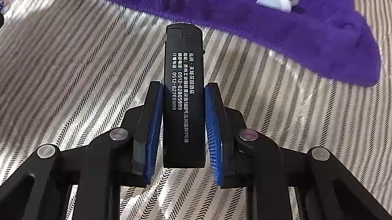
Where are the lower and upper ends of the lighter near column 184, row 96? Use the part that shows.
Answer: column 183, row 168 and column 184, row 23
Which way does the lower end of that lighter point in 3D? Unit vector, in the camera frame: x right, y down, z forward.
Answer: (0.01, 0.99, -0.14)
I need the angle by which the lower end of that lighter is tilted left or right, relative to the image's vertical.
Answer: 1° left
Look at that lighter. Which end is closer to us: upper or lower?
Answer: lower
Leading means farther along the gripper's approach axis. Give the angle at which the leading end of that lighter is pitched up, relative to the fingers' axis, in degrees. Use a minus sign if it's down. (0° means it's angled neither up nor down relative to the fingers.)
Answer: 48
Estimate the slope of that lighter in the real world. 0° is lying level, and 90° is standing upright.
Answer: 5°
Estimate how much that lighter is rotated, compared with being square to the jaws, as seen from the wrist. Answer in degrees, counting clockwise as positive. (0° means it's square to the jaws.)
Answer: 1
